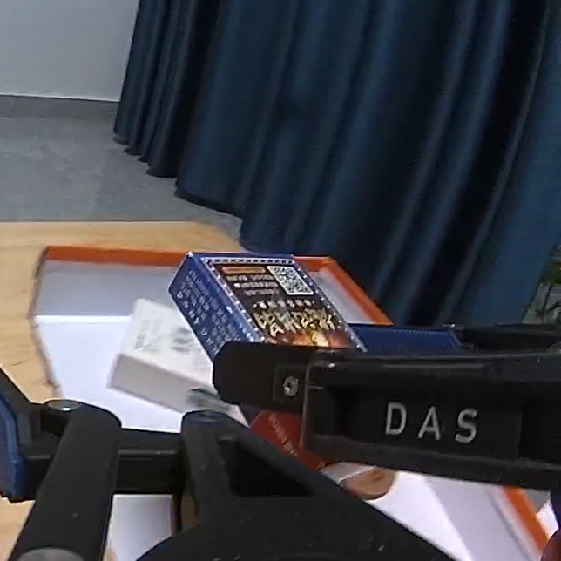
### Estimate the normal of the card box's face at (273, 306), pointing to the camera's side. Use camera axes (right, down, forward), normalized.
x=0.49, y=-0.74, z=-0.46

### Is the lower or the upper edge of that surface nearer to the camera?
lower

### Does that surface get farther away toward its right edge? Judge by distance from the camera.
yes

